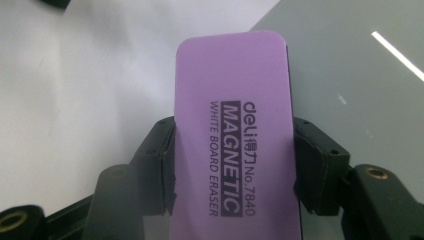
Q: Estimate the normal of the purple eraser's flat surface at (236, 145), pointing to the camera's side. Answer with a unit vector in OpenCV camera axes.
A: x=-0.17, y=-0.21, z=-0.96
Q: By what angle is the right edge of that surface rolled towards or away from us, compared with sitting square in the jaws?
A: Towards by 10 degrees
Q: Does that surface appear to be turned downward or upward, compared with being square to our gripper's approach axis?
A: Up
